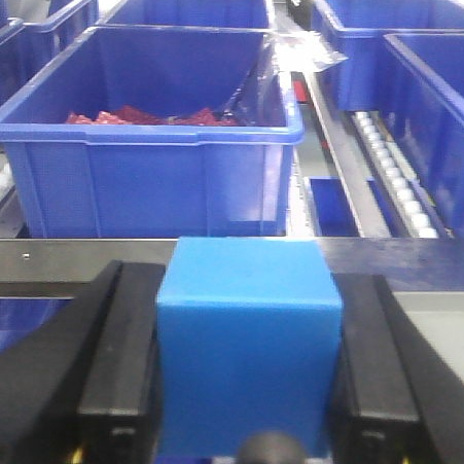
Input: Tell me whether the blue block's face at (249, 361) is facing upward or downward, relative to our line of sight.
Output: downward
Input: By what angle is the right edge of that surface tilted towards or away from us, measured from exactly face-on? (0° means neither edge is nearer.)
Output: 0°
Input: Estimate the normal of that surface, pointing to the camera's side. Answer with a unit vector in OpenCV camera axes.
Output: x=-0.03, y=0.50, z=-0.87
